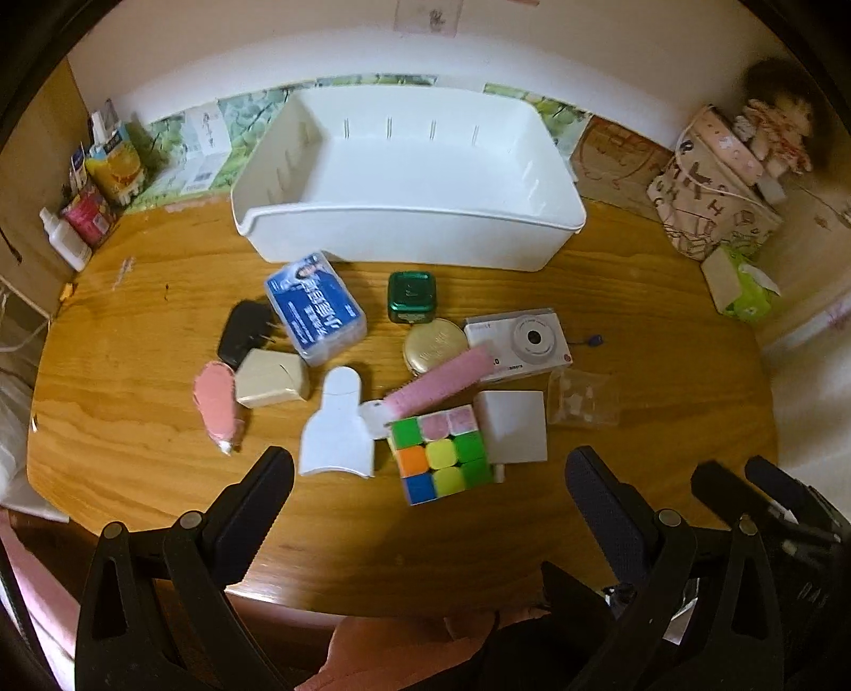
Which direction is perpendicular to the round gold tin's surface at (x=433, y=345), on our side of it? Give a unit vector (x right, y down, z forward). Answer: x=0.08, y=-0.37, z=-0.93
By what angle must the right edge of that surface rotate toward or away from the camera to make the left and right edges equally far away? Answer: turn it toward the camera by 6 degrees
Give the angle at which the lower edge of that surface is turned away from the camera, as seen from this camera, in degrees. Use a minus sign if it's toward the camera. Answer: -22
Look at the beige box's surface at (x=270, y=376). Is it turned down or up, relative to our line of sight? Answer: up
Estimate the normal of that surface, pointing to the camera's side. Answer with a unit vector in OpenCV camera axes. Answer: x=0.04, y=-0.41, z=-0.91
